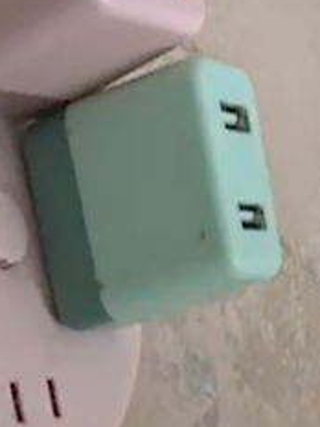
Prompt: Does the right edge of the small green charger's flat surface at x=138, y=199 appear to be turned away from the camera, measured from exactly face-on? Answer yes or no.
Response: No

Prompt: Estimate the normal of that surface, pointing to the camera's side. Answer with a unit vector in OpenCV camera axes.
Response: [-0.49, 0.00, -0.87]

